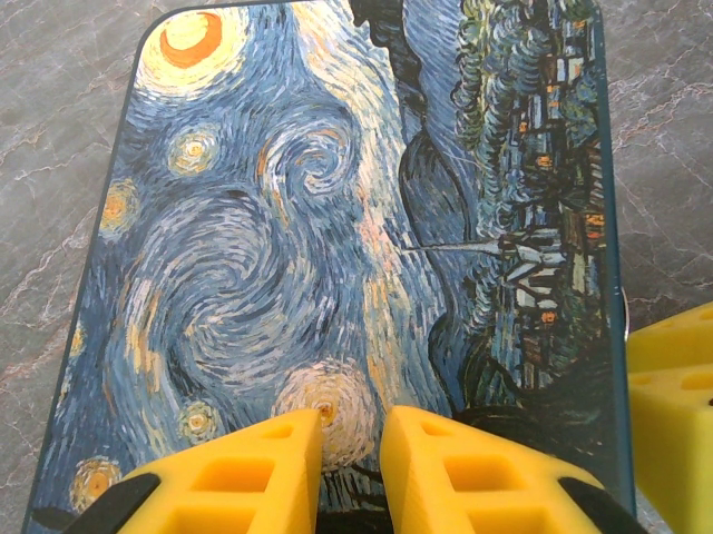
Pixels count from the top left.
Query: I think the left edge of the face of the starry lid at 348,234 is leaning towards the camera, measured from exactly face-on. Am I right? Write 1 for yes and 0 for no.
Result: 0
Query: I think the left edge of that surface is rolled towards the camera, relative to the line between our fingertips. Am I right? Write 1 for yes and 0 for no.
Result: 0
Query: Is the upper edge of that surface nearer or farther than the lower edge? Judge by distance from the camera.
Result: farther
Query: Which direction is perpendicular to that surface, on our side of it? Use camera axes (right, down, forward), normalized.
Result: (-0.19, -0.26, -0.95)
